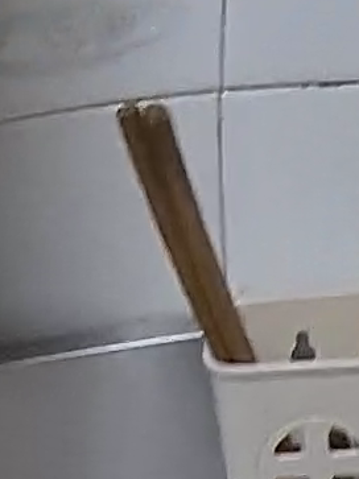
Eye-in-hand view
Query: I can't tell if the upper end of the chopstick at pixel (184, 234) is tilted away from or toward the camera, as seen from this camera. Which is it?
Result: Toward
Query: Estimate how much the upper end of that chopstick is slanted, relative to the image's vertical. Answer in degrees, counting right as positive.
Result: -21
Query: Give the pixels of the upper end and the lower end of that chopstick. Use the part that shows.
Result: (137, 98) and (239, 368)
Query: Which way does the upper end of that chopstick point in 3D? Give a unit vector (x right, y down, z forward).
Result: x=-0.33, y=-0.77, z=-0.55
